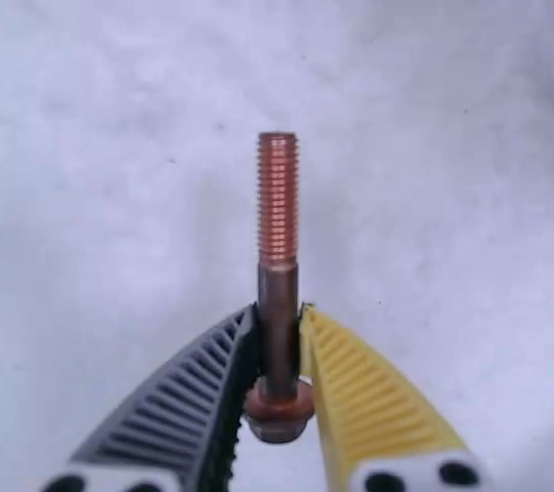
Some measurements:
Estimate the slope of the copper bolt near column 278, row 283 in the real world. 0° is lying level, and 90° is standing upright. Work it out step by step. Ends: upper column 277, row 132; lower column 278, row 442
Axis, lower to upper (right, down, forward): [0.00, -0.96, -0.28]
Up: [0.03, 0.43, -0.90]
Result: 9 degrees.
